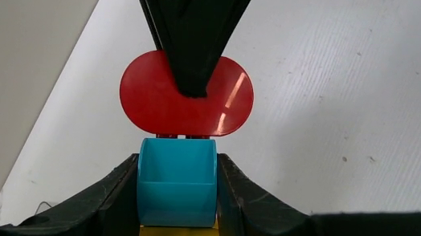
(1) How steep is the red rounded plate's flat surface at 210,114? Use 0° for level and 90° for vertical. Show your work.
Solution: Normal (right, down, forward): x=0.03, y=0.00, z=-1.00
Up: x=-0.34, y=-0.27, z=-0.90
Result: 27°
